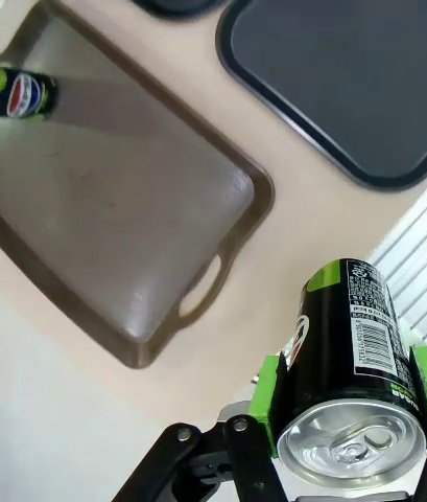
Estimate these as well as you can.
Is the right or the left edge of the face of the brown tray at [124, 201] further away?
the left edge
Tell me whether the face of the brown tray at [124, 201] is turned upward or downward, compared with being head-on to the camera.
downward
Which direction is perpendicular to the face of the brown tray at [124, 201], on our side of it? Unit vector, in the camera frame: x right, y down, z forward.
(-0.23, 0.28, -0.93)
